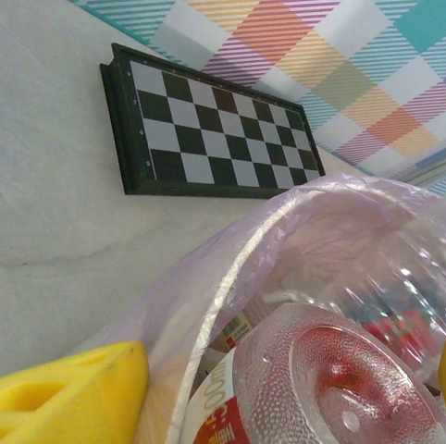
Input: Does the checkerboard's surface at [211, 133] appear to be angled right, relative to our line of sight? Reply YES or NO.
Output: YES
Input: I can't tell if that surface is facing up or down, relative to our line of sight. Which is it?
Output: Up
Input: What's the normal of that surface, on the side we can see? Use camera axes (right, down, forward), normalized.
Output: [0.57, -0.36, -0.74]
